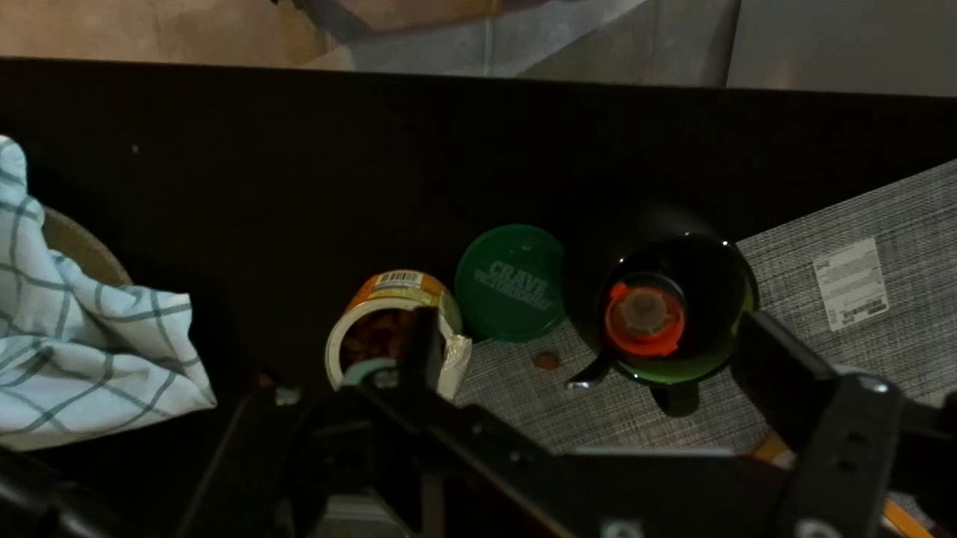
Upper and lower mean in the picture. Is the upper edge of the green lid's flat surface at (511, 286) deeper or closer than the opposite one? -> closer
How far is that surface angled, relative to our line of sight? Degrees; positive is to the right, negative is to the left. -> 5
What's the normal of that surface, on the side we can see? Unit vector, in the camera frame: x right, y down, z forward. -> (0.03, 0.30, -0.95)
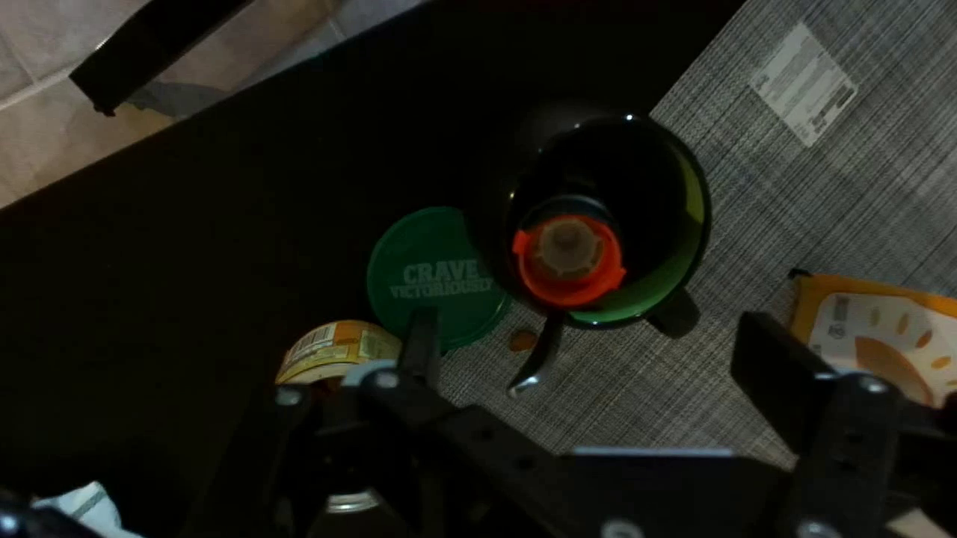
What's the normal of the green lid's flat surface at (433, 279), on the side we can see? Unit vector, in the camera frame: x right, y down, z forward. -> (0.18, 0.26, -0.95)
